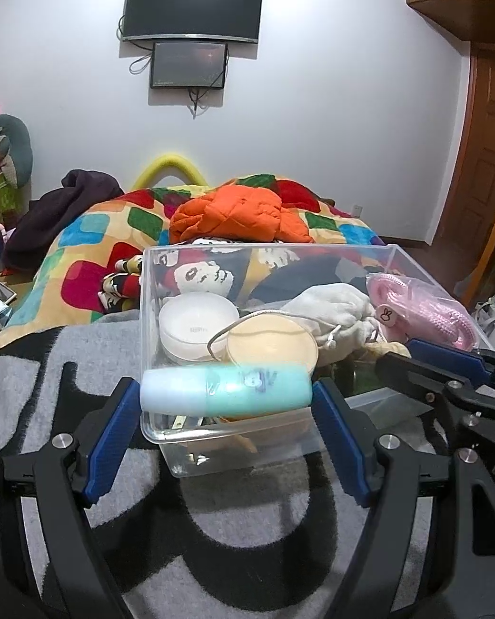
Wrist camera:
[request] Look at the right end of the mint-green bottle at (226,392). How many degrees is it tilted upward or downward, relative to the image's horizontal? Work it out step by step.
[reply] Ends: right (311,388); left (140,392)
Result: Up by 1 degree.
